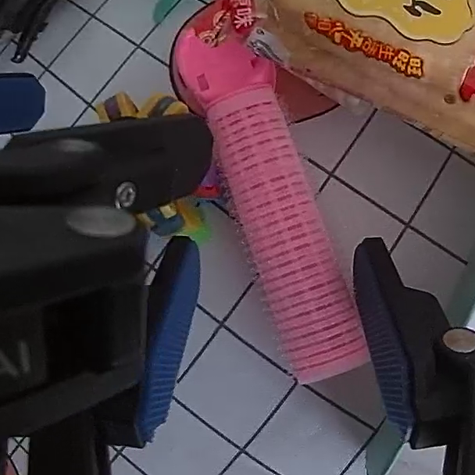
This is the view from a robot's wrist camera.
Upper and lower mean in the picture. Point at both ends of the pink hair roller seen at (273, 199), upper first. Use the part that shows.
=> (215, 20) and (333, 376)
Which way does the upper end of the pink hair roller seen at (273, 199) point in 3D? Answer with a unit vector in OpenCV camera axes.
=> [-0.30, -0.95, 0.06]
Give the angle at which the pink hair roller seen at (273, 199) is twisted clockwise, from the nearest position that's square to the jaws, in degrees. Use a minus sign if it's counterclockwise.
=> -21
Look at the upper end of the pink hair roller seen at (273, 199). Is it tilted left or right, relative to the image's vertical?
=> Left.
